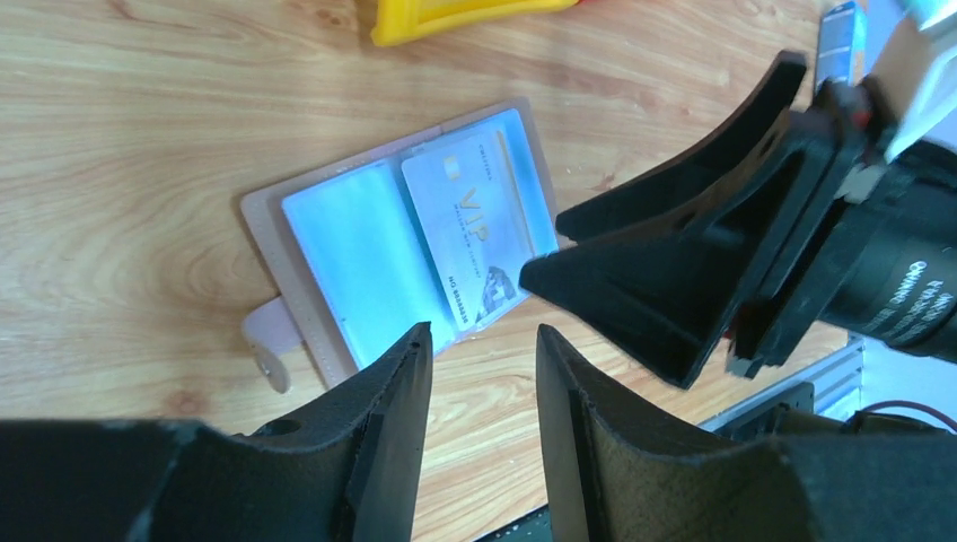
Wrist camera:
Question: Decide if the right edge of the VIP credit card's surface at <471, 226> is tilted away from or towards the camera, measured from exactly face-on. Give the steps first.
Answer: Normal (right, down, forward): x=0.61, y=0.06, z=-0.79
Result: Away

